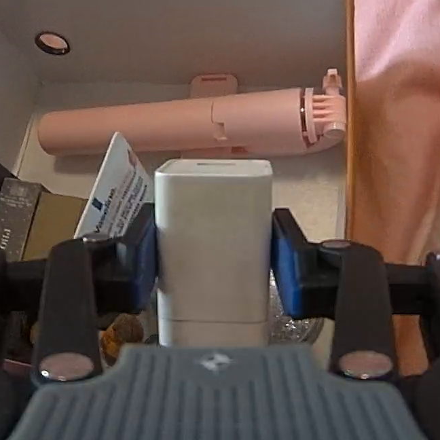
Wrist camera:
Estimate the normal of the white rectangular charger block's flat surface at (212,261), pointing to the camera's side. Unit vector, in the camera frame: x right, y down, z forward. (-0.03, 0.21, -0.98)
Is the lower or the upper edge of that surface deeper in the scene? lower
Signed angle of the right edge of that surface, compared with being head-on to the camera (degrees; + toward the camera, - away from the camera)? 3
